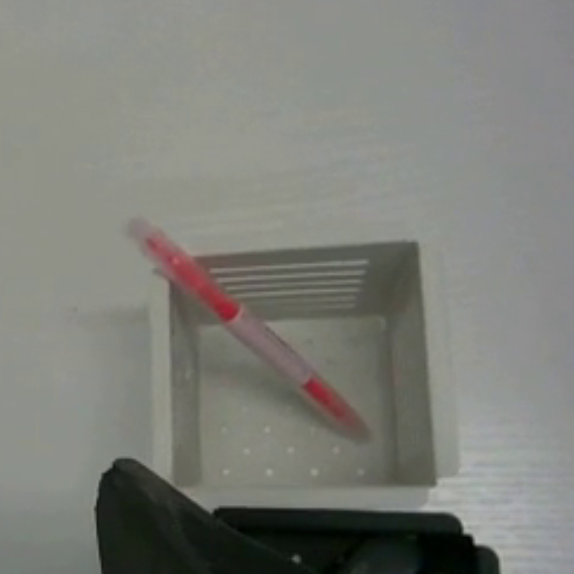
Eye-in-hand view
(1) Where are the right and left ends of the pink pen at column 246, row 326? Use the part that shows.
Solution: column 369, row 435 and column 130, row 224
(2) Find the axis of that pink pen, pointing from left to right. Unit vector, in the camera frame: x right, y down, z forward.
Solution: x=0.46, y=0.48, z=0.75
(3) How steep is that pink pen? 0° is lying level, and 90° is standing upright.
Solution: 57°
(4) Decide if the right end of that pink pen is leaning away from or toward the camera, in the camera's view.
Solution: away
